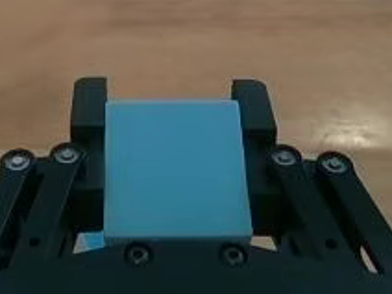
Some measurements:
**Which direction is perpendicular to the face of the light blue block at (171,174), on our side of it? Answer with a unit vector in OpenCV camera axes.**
(0.04, -0.61, -0.79)

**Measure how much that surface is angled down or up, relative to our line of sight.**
36 degrees up

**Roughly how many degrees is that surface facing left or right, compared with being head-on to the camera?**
2 degrees right

